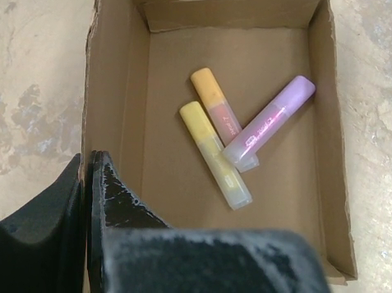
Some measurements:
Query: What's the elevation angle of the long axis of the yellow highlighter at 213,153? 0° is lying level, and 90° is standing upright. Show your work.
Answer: Ends: lower 242,206; upper 187,103
Axis, upper to lower (right, down, forward): x=0.44, y=0.88, z=-0.18
Up: x=-0.05, y=-0.24, z=-0.97
Result: 3°.
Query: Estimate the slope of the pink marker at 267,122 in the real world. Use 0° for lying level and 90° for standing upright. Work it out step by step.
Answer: Ends: upper 308,80; lower 229,161
Axis, lower to upper (right, down, forward): x=0.69, y=-0.72, z=0.10
Up: x=-0.05, y=-0.24, z=-0.97
Result: 2°.
